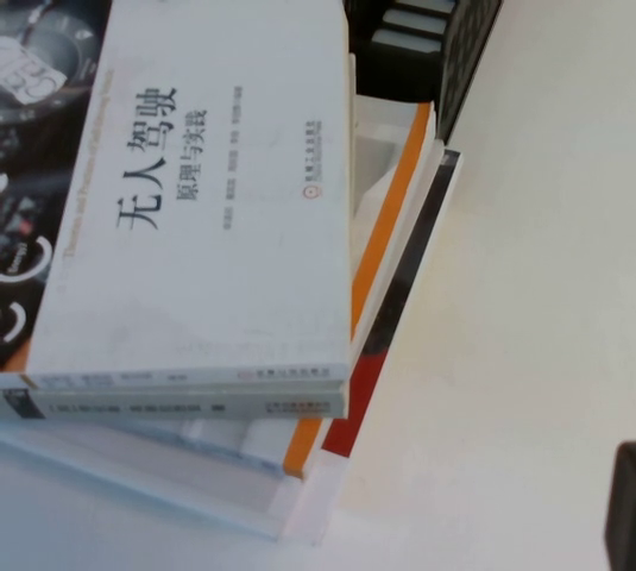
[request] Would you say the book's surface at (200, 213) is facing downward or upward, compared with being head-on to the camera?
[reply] Upward.
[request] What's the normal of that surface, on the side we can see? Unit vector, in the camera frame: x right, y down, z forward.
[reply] (-0.05, -0.54, -0.84)
